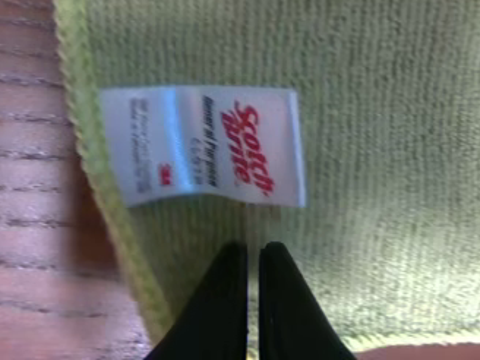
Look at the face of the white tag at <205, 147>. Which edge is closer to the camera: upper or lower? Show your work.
Normal (right, down, forward): (0.08, 0.37, -0.93)
Result: upper
